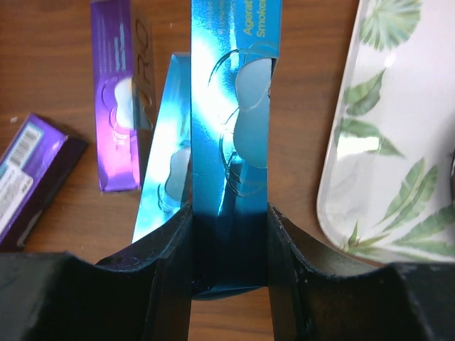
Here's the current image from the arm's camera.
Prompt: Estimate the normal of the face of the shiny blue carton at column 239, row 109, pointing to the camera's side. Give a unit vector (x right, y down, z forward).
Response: [0.00, 0.08, -1.00]

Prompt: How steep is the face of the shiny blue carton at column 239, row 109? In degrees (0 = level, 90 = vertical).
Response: 12°.

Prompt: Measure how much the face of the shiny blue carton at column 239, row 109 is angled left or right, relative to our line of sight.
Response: 3° right.

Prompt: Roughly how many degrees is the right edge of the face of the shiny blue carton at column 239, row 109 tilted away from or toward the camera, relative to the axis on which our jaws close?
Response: 1° away.

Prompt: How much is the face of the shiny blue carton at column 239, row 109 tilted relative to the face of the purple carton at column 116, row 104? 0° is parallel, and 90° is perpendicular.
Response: 11°.

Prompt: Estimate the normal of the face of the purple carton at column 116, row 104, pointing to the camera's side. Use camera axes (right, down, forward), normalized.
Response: [-0.09, -0.09, -0.99]

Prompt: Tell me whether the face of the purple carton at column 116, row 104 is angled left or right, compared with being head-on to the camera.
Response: Left.

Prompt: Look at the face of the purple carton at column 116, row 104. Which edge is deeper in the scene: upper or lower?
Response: Upper.

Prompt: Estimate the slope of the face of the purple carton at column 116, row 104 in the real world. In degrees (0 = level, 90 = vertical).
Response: 2°.

